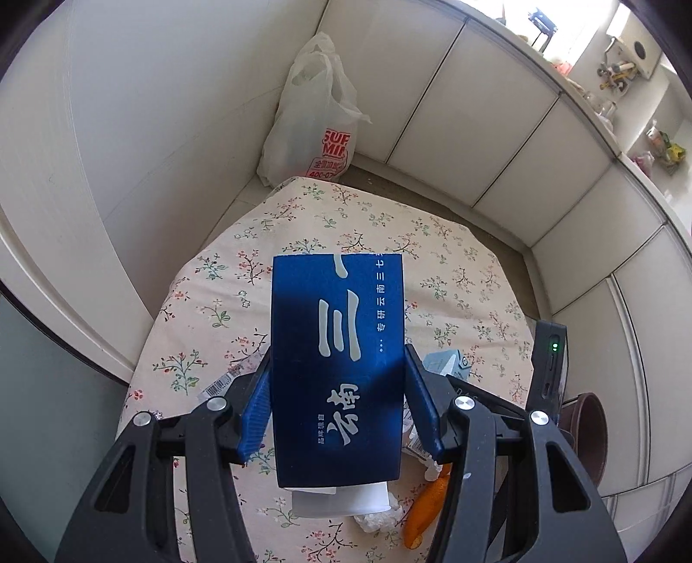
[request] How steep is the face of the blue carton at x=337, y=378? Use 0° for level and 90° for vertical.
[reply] 25 degrees
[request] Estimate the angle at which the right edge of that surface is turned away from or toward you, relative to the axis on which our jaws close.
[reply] 3 degrees away from me
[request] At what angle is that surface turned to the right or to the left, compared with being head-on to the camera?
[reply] 3 degrees to the right
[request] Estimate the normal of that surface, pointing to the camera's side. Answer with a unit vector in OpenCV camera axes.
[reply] x=0.08, y=-0.23, z=-0.97
